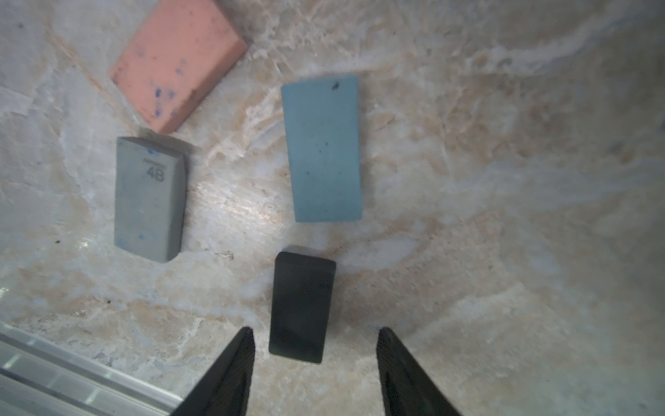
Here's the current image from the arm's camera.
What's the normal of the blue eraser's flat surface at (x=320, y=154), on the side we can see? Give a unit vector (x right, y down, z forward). x=-0.07, y=0.28, z=-0.96
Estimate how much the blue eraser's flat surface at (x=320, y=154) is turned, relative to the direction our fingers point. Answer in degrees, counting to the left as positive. 7
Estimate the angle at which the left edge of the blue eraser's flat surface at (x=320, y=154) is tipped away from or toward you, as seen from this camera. 7 degrees away from me.
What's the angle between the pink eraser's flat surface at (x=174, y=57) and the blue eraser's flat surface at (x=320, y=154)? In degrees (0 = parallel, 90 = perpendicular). 1 degree.
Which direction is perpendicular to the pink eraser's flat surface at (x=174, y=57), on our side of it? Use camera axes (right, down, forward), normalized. x=-0.05, y=0.29, z=-0.96
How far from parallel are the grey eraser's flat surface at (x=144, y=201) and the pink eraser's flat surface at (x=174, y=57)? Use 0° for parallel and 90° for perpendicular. 0 degrees.
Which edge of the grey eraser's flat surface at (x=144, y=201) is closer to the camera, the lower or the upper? The upper edge.
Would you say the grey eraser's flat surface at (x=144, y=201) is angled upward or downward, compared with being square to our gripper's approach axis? Upward.
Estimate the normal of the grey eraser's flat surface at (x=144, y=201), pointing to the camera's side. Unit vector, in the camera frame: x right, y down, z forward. x=-0.05, y=0.29, z=-0.96
